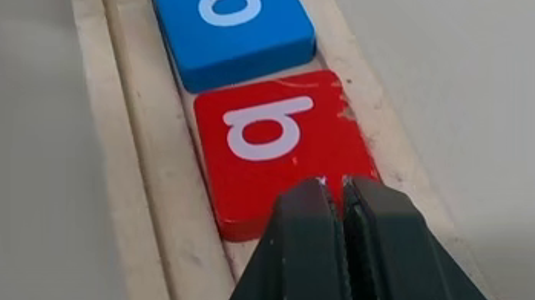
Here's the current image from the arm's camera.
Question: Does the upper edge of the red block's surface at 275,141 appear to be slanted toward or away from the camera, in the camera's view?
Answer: Away.

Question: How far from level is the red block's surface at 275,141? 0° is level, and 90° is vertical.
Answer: 1°.

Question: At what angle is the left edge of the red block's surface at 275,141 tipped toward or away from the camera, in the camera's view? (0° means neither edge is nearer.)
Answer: Away by 3°.

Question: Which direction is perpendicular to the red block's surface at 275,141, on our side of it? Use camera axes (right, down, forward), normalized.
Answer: (-0.06, -0.54, -0.84)

